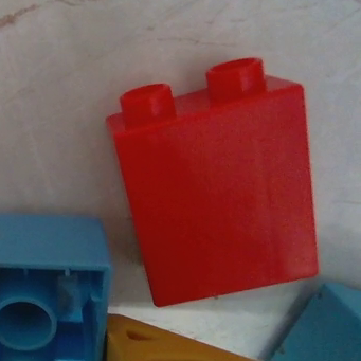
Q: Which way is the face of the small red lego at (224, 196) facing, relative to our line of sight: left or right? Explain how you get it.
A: Normal (right, down, forward): x=0.25, y=0.35, z=-0.90
Result: right
